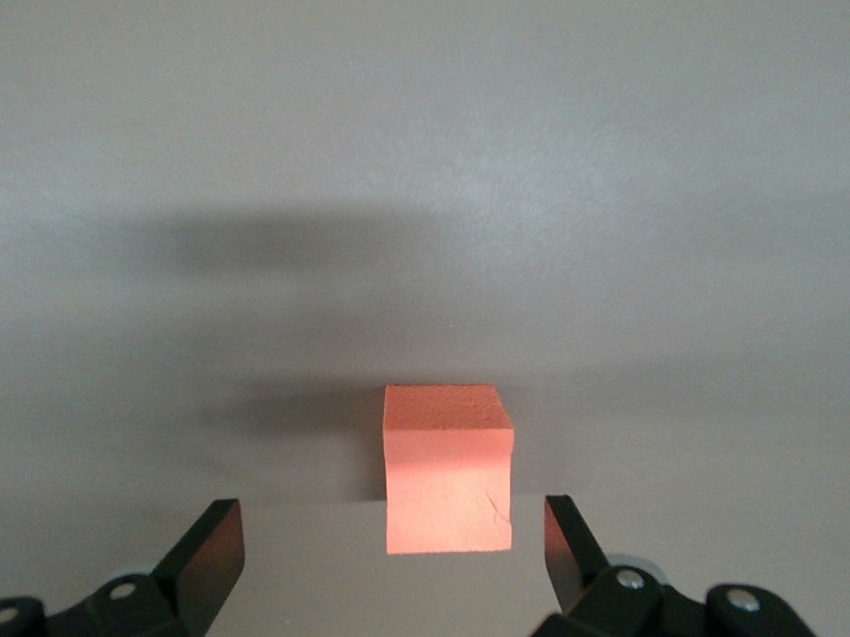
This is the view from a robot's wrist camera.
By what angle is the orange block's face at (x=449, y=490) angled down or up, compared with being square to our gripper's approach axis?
down by 4 degrees
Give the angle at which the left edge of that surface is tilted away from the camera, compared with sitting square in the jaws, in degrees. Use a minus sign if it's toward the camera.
-2
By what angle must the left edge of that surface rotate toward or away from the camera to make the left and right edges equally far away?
turn it away from the camera by 5 degrees
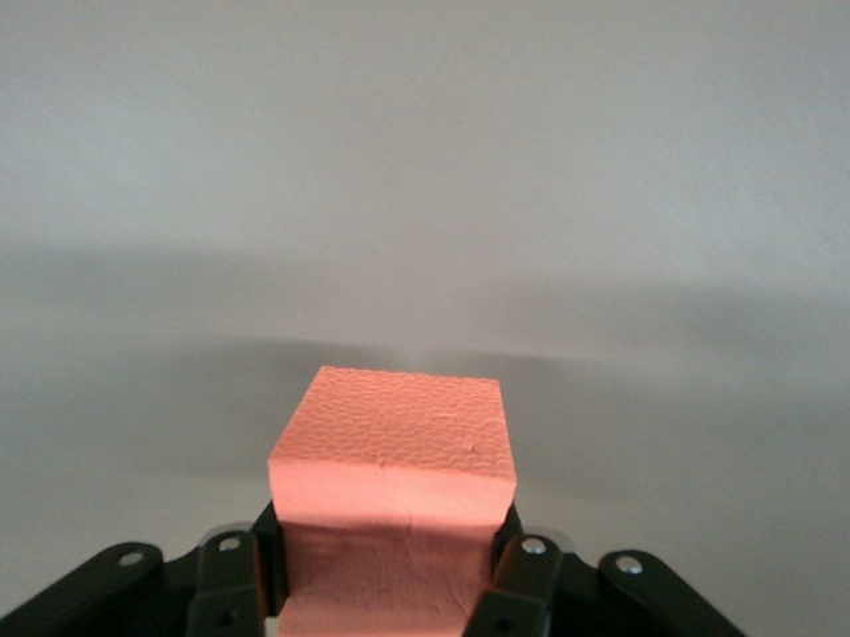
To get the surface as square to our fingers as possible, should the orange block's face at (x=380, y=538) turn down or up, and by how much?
turn it up by 14 degrees
